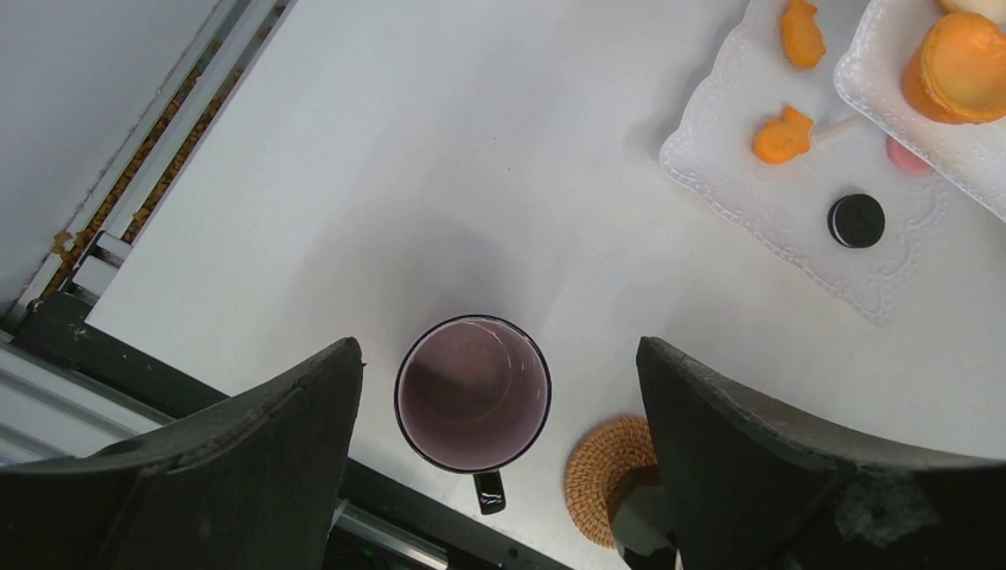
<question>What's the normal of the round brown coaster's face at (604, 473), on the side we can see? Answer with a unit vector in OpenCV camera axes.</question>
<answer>(0.23, -0.04, -0.97)</answer>
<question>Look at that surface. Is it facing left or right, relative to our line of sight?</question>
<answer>Right</answer>
